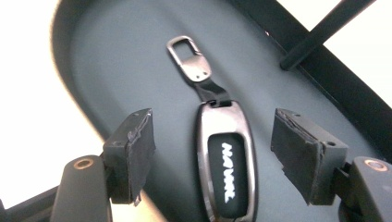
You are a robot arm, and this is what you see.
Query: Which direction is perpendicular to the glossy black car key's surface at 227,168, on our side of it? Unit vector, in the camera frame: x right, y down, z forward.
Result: x=0.04, y=-0.22, z=-0.98
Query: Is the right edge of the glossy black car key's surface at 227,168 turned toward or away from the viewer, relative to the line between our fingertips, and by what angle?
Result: 2 degrees away
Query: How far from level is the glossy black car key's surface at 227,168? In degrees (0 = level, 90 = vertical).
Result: 3 degrees
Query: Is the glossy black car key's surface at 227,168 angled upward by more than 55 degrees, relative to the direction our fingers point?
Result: no
